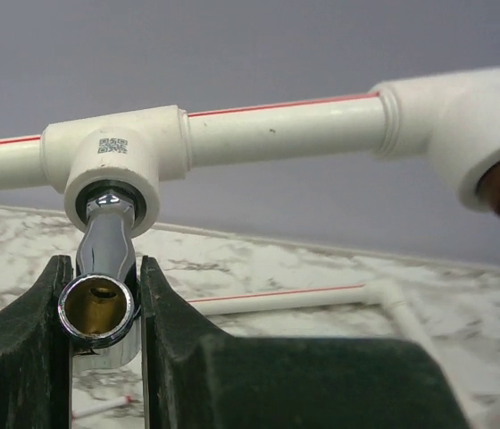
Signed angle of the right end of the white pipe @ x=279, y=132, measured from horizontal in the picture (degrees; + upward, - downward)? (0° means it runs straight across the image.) 8
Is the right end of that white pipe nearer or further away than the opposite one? further away
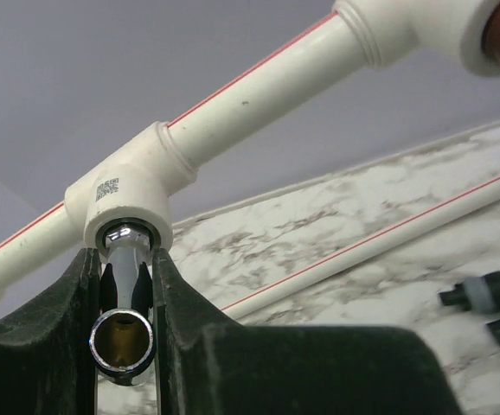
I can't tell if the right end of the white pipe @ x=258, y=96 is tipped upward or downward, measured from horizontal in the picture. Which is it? up
